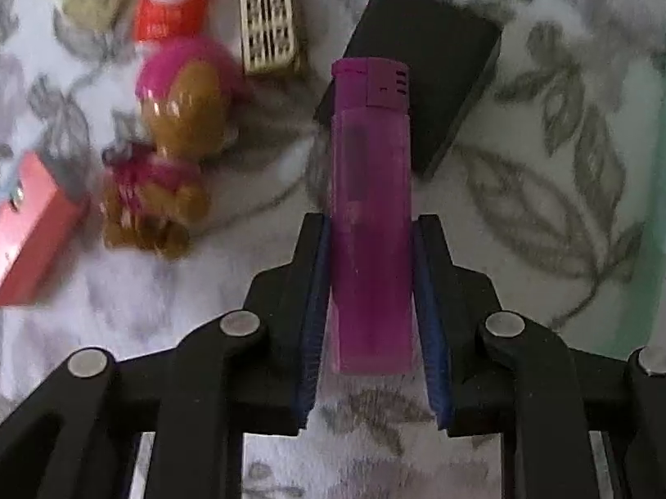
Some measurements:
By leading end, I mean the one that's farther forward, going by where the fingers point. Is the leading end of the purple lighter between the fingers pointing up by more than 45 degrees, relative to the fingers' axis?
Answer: Yep.
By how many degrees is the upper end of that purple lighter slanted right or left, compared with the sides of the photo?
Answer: 0 degrees.
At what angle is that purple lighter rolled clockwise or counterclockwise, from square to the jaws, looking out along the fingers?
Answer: 0 degrees.
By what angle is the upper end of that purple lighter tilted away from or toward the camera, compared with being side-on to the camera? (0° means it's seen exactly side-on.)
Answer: 8 degrees toward.
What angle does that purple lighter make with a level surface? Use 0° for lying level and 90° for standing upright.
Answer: 11 degrees.
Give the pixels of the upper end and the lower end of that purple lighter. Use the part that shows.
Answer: (373, 58) and (372, 373)
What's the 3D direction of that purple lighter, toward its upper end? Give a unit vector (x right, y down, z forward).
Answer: (0.00, -0.98, -0.19)
